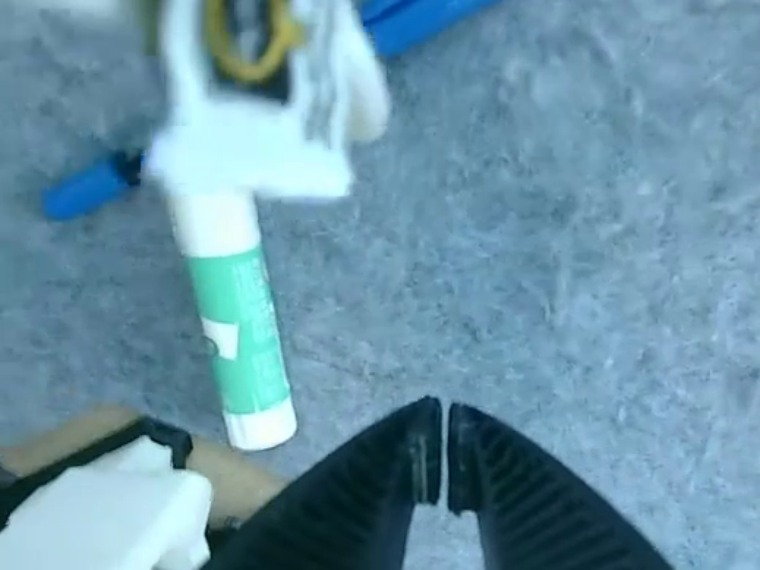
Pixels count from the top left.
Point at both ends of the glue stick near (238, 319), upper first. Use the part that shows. (205, 189) and (269, 447)
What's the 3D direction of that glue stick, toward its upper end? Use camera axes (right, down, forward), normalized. [-0.14, -0.92, -0.36]
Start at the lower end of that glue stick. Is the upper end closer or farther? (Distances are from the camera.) closer
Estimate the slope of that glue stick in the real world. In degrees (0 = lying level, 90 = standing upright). 1 degree
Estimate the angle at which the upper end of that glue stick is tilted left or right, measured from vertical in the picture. 14 degrees left
